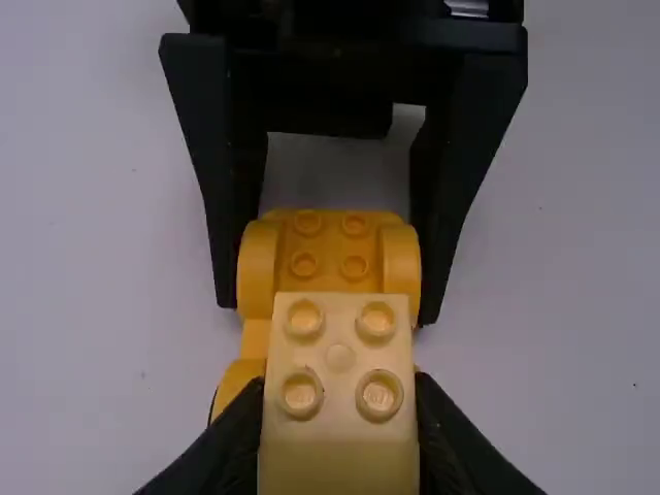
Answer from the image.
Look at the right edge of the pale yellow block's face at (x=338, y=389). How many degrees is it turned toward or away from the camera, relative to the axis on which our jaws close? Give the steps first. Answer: Normal (right, down, forward): (-0.01, -0.49, -0.87)
Line between the fingertips: (1.00, -0.01, -0.03)
Result: Away by 1°
